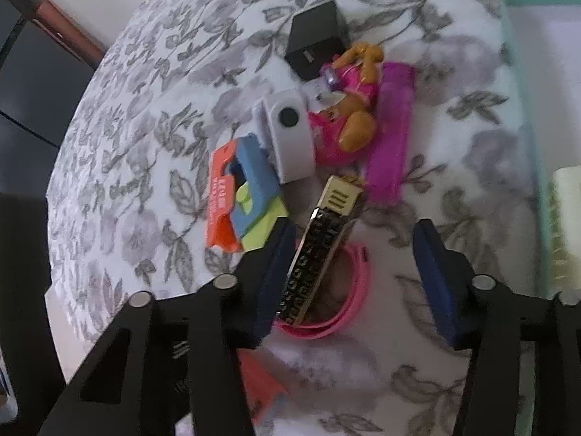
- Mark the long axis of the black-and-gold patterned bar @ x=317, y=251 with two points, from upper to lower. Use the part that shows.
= x=347, y=174 and x=287, y=326
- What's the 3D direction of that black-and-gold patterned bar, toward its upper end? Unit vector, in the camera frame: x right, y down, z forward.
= (0.32, -0.89, -0.34)
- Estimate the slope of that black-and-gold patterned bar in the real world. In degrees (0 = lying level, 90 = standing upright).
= 16°.
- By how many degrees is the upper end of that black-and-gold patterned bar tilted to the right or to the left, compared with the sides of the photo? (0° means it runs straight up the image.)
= Right by 22°.
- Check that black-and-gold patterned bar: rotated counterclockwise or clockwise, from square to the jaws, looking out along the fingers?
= CW.
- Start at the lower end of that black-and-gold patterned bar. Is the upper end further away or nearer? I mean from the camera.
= Nearer.
